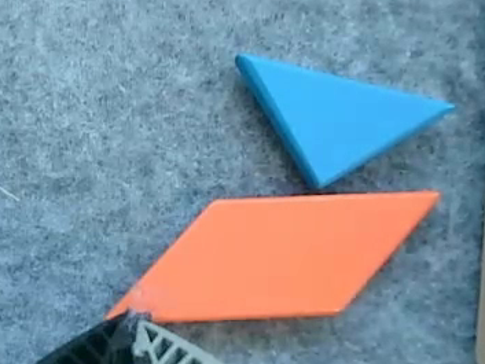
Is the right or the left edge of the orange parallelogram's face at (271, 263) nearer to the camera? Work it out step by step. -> Normal (right, down, forward): x=0.12, y=-0.18, z=-0.98
Result: the left edge
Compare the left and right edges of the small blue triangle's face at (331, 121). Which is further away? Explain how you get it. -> Normal (right, down, forward): x=0.11, y=-0.12, z=-0.99
Result: the right edge
